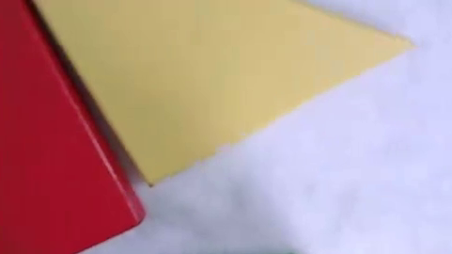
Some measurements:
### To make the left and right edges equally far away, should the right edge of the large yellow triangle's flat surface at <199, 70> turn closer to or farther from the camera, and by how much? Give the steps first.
Normal (right, down, forward): (0.06, 0.12, -0.99)
Result: 0 degrees.

